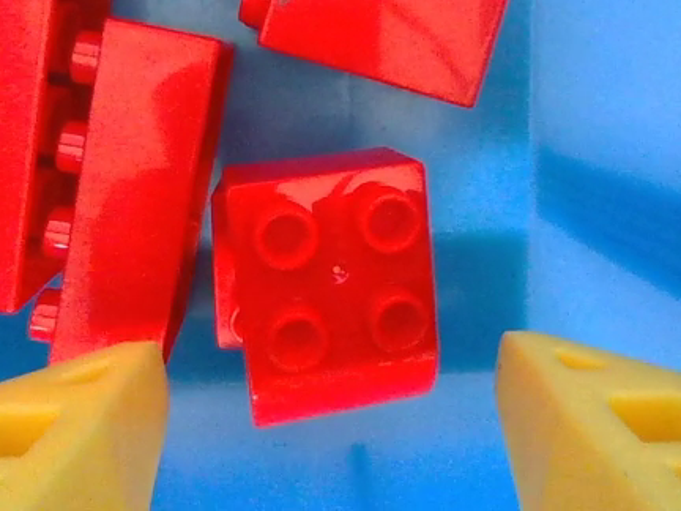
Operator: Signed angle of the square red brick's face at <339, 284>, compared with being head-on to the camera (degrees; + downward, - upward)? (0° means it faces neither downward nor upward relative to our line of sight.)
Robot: 18
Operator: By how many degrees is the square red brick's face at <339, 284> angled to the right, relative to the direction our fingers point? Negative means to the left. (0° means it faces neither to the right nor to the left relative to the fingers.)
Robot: 4
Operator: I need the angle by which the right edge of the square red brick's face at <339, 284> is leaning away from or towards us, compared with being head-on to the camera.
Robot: 5° away
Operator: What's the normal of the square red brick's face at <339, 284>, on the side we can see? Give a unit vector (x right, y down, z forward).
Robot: x=0.09, y=0.27, z=-0.96
